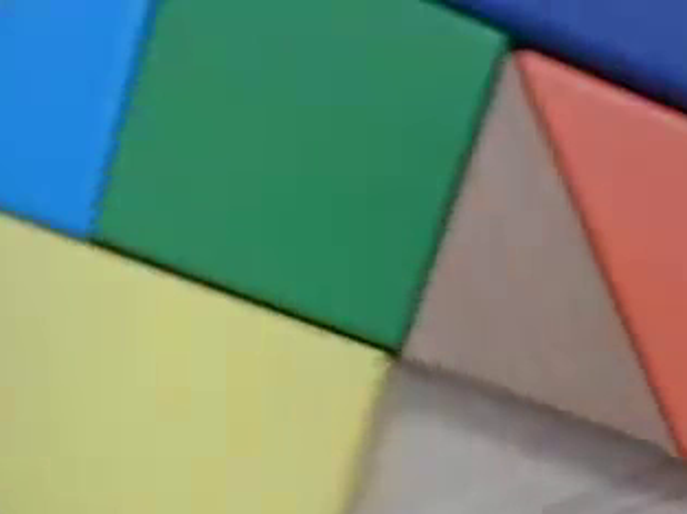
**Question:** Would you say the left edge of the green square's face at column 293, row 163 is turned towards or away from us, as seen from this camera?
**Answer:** Away from us

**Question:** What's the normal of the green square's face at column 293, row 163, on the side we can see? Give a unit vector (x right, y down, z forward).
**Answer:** x=-0.24, y=-0.05, z=-0.97

